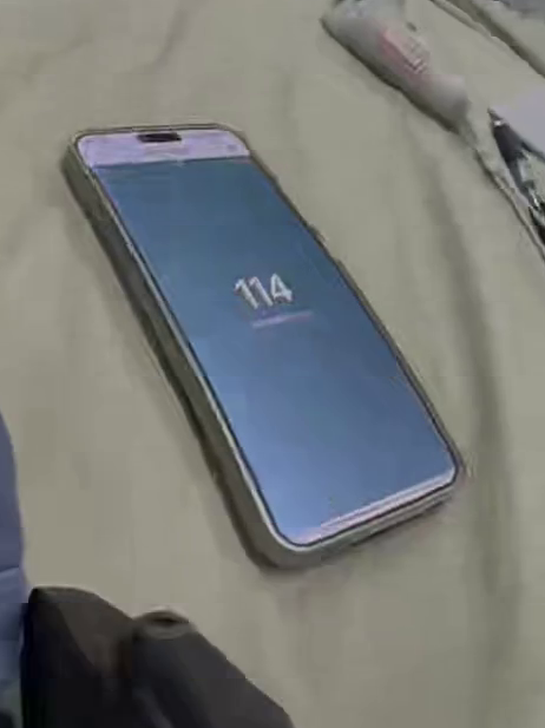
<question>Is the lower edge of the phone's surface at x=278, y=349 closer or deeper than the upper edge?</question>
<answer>closer</answer>
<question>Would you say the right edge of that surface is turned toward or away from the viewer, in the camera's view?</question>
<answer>away</answer>
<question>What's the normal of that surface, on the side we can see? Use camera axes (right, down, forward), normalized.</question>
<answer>(0.44, -0.58, -0.68)</answer>
